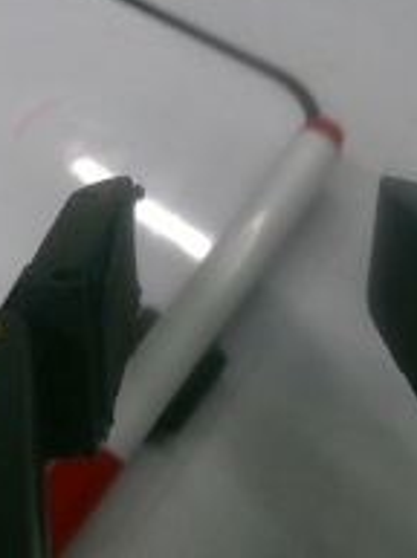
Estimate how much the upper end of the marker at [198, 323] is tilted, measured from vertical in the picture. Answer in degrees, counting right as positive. 33
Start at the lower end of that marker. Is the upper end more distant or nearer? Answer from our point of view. More distant
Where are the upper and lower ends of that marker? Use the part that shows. [331, 121] and [48, 549]
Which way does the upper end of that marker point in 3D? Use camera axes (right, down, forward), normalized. (0.52, -0.77, 0.37)
